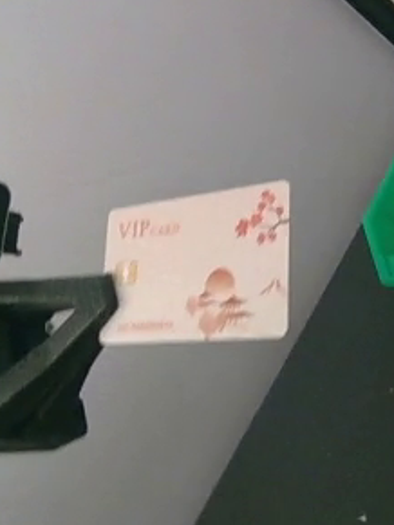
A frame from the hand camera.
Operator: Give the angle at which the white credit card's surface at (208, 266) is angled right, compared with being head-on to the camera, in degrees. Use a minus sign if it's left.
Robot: -37
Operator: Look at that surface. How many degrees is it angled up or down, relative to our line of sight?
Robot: 14 degrees up
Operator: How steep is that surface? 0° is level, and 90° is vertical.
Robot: 38 degrees
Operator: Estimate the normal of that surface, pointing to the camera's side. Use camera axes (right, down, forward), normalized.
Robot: x=-0.60, y=-0.19, z=-0.77
